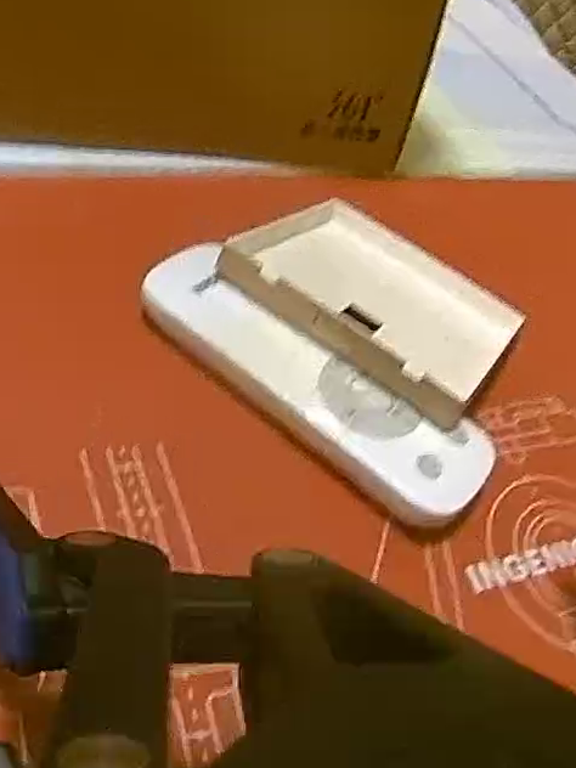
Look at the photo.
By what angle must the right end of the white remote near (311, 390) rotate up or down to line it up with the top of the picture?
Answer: turn it up by 37°
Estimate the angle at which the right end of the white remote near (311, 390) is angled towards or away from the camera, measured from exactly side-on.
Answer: towards by 15°
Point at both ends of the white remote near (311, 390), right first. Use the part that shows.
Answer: (467, 511) and (148, 273)
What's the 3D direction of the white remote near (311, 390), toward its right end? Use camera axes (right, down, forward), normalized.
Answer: (0.78, 0.56, -0.26)
